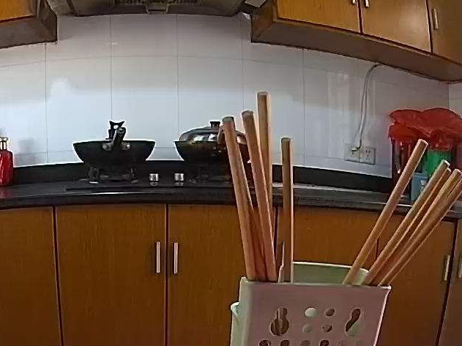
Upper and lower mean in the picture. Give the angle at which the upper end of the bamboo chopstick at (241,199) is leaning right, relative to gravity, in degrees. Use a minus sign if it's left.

-10

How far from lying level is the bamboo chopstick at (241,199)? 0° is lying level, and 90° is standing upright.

58 degrees.

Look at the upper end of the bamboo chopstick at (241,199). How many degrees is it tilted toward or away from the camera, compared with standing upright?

31 degrees toward the camera.

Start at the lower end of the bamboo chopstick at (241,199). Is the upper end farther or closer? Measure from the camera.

Closer.

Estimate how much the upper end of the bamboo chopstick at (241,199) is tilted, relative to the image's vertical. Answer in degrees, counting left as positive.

9

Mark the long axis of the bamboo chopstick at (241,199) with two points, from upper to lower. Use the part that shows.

(227,117) and (252,281)

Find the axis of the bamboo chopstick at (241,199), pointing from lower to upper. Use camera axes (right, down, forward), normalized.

x=-0.13, y=-0.85, z=-0.50

